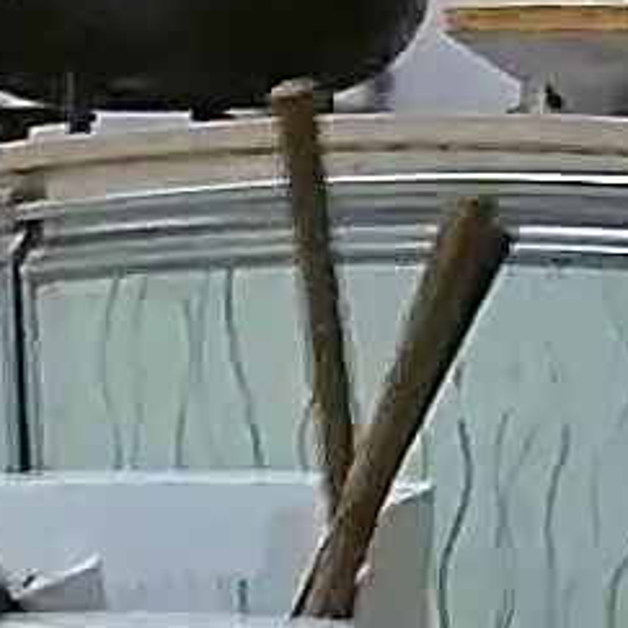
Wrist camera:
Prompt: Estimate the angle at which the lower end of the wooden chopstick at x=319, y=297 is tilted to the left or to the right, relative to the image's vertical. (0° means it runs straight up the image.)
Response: right by 6 degrees

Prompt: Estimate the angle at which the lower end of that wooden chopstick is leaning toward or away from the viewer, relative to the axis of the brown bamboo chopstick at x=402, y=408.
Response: toward by 5 degrees

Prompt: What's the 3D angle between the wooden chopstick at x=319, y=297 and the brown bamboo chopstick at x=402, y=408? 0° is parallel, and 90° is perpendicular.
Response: 23 degrees

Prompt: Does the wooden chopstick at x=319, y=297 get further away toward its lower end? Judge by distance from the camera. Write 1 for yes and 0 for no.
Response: 1

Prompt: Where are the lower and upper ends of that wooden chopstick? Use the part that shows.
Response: x=342, y=516 and x=294, y=81

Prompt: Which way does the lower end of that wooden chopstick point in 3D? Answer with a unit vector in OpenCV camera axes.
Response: [0.09, 0.93, 0.34]

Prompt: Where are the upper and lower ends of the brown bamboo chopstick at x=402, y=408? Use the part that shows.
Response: x=492, y=201 and x=314, y=618

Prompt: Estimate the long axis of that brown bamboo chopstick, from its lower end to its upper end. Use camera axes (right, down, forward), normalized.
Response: [0.29, -0.85, -0.43]

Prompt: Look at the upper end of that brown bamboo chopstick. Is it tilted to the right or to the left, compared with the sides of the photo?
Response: right

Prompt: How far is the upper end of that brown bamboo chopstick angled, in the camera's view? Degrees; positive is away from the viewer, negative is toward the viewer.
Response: -28

